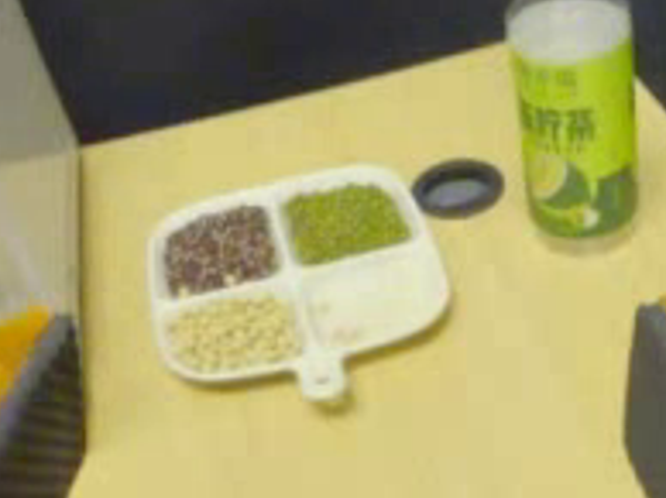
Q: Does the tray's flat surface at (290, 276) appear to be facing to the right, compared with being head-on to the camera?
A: no
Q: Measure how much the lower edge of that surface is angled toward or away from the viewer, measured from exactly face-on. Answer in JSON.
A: {"direction": "toward", "degrees": 44}
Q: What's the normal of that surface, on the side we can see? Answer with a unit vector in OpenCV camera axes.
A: x=-0.20, y=-0.70, z=-0.69
